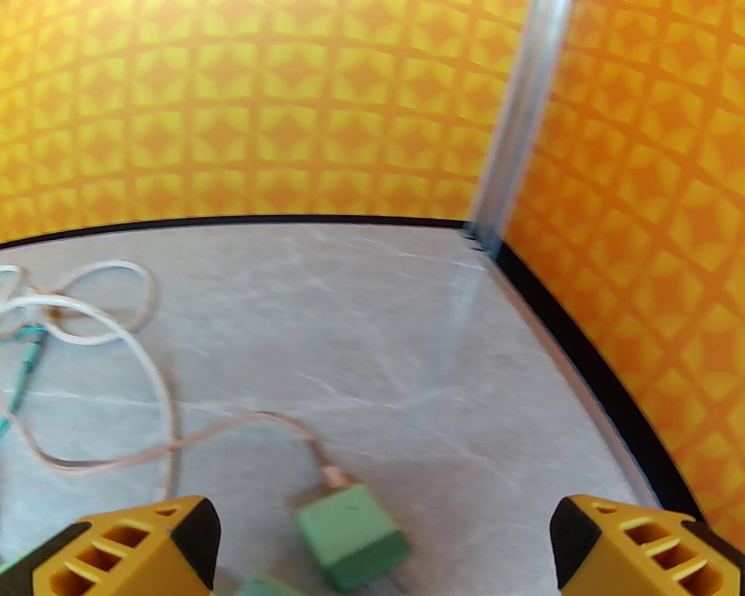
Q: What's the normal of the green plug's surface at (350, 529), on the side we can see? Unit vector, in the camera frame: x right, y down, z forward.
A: x=0.08, y=-0.81, z=-0.58
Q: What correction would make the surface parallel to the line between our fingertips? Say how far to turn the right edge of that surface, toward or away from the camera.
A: turn it toward the camera by 5°
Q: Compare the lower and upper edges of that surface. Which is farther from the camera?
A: the upper edge
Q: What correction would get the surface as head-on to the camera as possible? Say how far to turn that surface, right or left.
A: turn it left by 2°
